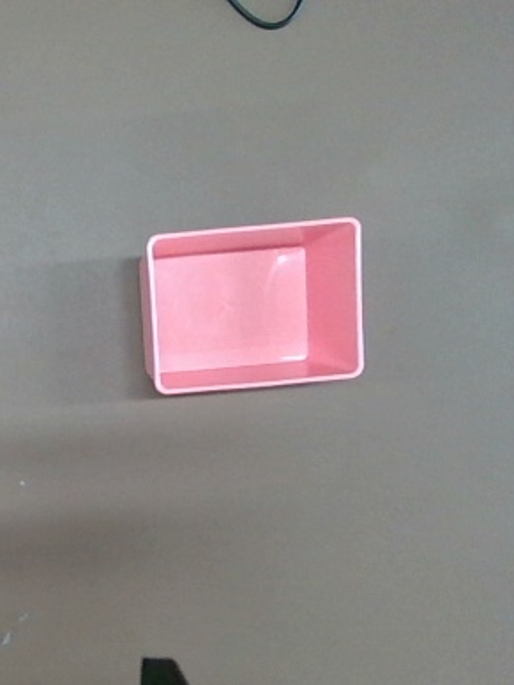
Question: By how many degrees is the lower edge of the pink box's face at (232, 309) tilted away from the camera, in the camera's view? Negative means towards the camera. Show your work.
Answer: Normal (right, down, forward): x=0.34, y=0.04, z=-0.94
Result: 0

